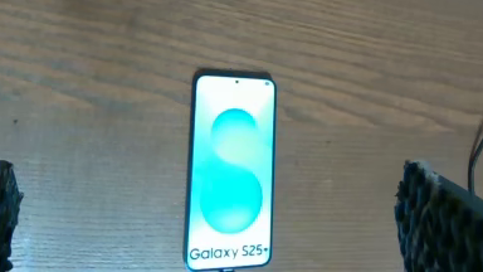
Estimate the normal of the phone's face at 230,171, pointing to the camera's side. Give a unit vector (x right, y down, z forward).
[0.37, 0.06, -0.93]
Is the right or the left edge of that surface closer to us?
left
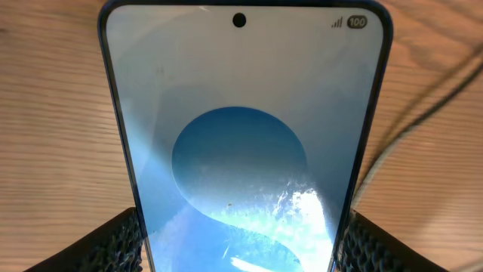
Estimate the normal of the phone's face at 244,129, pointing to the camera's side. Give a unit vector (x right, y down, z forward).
[-0.04, 0.41, -0.91]
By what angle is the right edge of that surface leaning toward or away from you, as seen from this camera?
2 deg toward
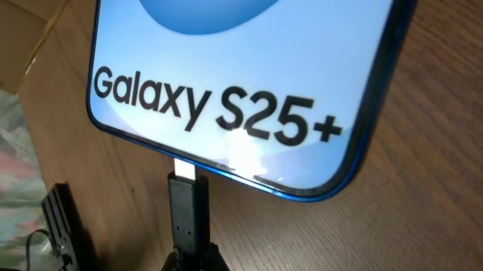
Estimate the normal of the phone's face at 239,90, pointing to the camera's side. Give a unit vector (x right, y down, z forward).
[-0.34, -0.01, -0.94]
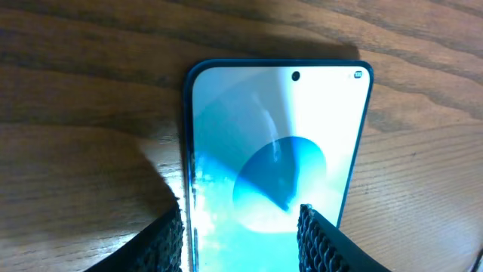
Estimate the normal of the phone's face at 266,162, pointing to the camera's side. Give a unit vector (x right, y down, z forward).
[0.34, 0.36, -0.87]
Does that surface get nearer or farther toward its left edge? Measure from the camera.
nearer
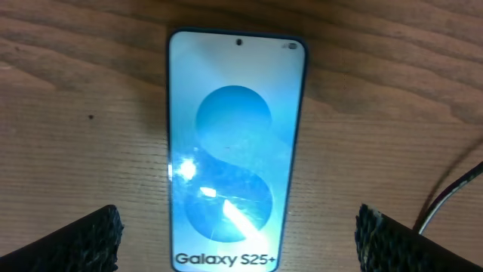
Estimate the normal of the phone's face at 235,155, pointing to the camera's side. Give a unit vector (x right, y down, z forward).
[0.06, 0.30, -0.95]
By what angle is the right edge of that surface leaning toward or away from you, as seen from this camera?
2 deg away
